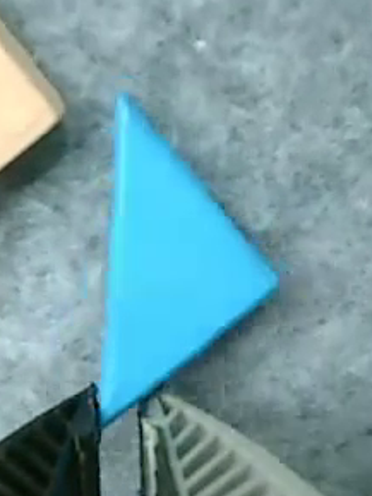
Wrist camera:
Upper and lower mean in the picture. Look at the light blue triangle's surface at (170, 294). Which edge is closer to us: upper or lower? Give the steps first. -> Normal (right, down, forward): [0.04, 0.28, -0.96]
Result: Upper.
